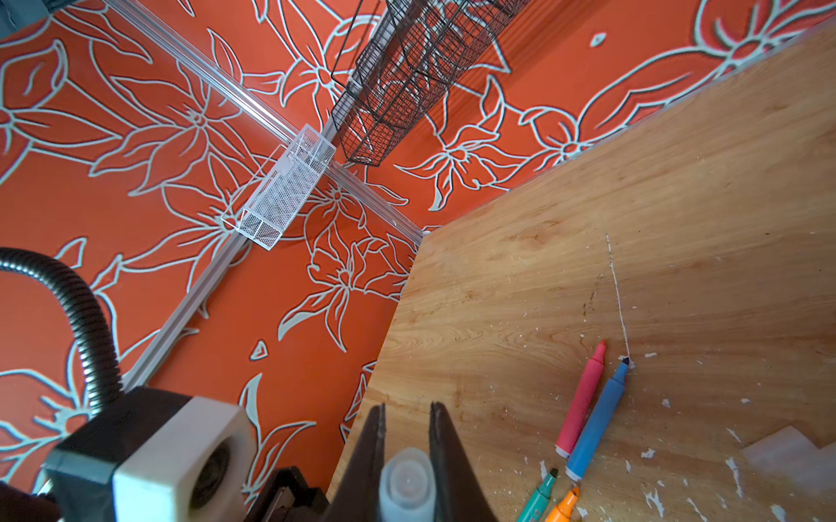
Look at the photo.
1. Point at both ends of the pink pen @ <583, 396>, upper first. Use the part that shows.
<604, 340> and <561, 455>
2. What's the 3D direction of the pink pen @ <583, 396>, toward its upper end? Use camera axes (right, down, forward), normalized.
(0.49, -0.85, 0.19)
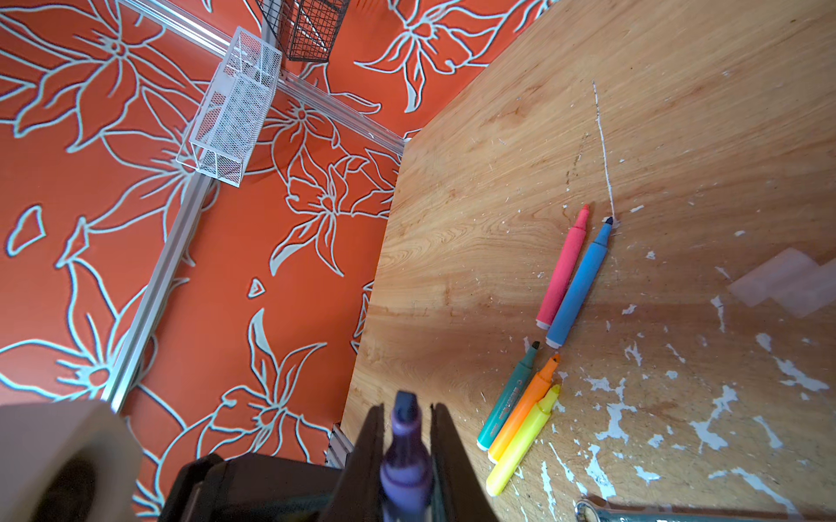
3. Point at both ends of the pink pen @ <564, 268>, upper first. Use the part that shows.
<587, 205> and <542, 328>
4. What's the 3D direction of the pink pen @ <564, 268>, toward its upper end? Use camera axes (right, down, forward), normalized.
(0.35, -0.93, -0.05)
